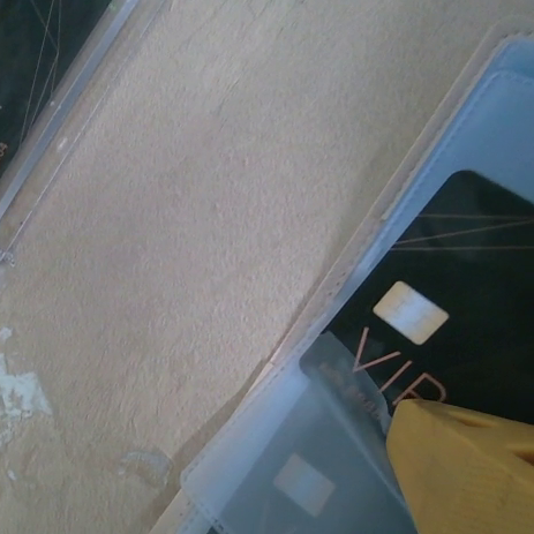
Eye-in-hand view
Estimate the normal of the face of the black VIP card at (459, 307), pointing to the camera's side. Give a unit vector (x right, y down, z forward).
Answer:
[-0.14, -0.22, -0.97]
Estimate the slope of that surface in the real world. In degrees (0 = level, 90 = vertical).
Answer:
3 deg
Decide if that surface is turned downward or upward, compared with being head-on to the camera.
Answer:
upward
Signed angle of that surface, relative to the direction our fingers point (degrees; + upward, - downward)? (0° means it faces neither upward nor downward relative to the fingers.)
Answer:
40
